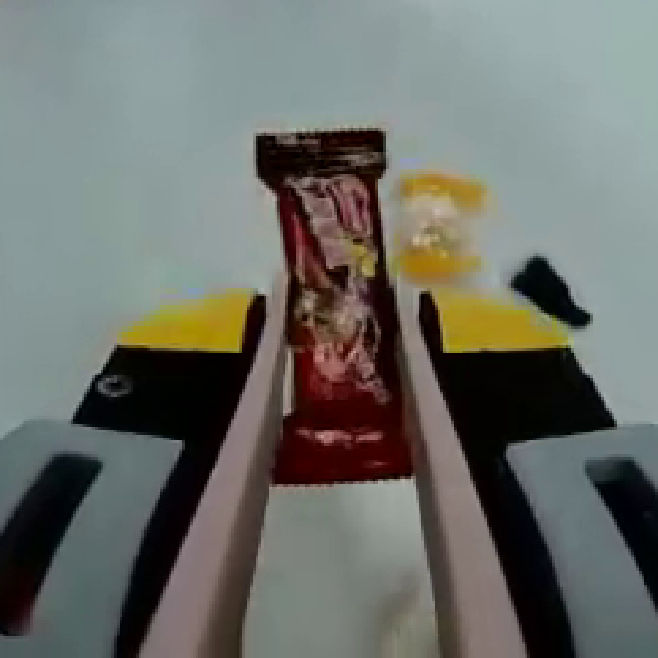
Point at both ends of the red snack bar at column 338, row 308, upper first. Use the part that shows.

column 321, row 130 and column 357, row 482

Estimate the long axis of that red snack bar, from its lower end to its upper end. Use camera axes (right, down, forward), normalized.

(-0.09, -0.97, 0.23)

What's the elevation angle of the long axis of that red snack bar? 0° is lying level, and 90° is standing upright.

12°.

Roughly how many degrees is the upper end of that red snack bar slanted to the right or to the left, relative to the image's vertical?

Left by 6°.

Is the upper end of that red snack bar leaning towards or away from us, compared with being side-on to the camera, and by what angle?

Away by 17°.

